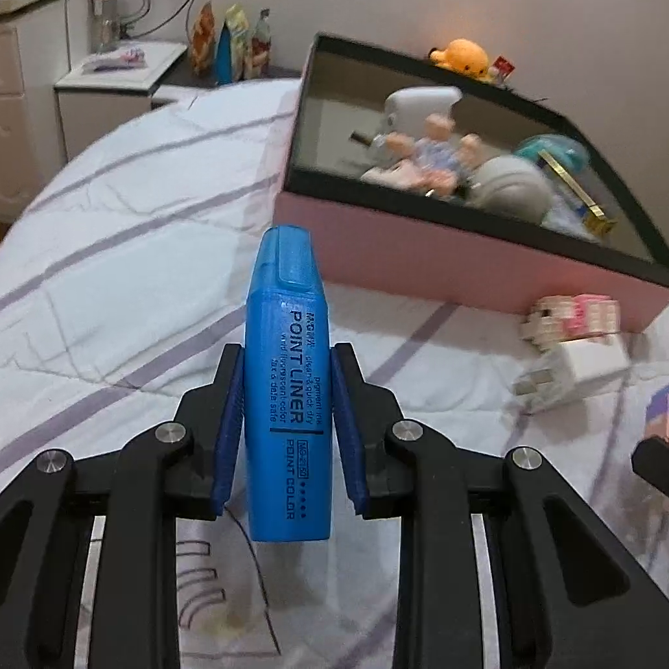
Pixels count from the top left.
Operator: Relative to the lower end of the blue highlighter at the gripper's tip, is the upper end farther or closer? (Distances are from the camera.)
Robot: farther
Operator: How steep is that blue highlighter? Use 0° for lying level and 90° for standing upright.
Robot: 14°
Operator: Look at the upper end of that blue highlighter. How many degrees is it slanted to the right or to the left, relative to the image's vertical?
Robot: to the right by 1°
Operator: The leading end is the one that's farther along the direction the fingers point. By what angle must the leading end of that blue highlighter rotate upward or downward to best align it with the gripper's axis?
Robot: turn it downward by 44°
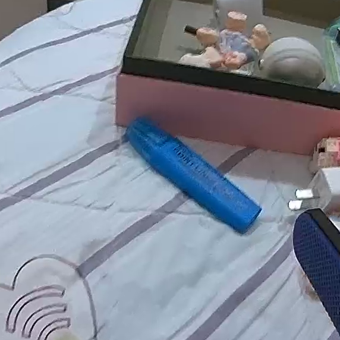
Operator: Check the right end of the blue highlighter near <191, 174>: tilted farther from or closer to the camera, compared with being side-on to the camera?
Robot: closer to the camera
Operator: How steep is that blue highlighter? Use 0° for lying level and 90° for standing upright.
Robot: 2°
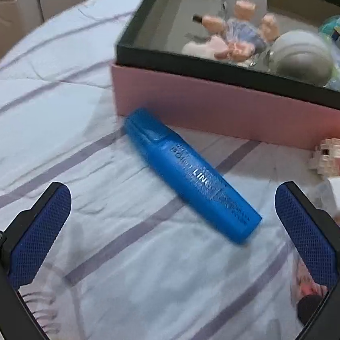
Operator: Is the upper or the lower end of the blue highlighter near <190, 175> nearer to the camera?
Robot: the lower end
